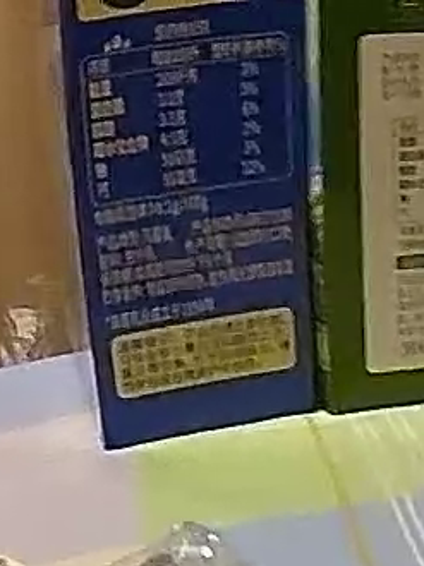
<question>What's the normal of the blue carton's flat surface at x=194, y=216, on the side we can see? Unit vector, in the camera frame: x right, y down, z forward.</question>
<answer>x=0.17, y=0.19, z=-0.97</answer>
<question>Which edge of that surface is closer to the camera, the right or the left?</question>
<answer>Left.</answer>
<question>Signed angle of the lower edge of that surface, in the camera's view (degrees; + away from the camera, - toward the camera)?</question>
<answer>8</answer>
